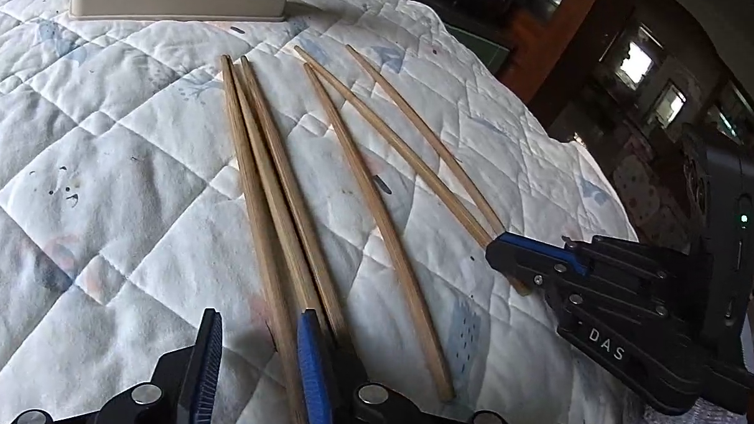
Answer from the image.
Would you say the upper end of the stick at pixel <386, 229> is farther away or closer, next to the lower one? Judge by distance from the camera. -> farther away
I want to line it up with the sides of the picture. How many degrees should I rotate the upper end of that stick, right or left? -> turn it 23 degrees right
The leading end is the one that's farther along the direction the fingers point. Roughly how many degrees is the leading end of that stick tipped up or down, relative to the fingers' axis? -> 39 degrees up
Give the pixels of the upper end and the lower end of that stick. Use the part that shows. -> <306, 63> and <449, 400>
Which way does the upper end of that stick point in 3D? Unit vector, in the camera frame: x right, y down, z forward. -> (-0.35, -0.78, 0.52)
